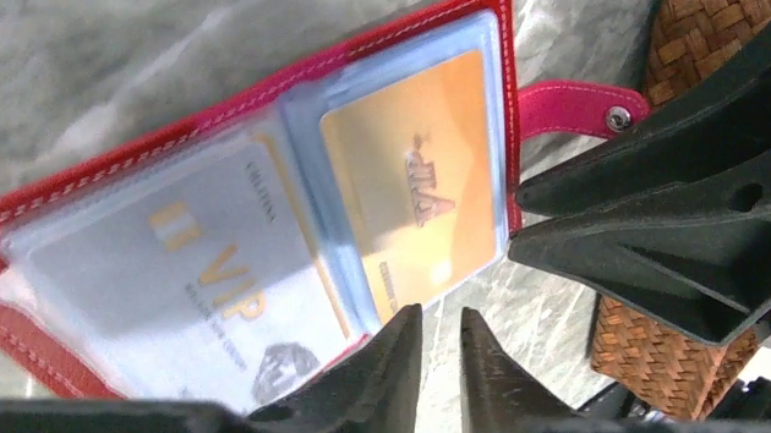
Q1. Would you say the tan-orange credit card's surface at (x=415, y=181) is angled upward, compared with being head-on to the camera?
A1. no

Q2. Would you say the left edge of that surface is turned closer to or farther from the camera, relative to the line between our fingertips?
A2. closer to the camera

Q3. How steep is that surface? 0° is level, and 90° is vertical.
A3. 2 degrees

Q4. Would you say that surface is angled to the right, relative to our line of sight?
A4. yes

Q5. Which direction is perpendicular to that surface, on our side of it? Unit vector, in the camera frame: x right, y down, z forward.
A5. [0.54, 0.42, -0.73]

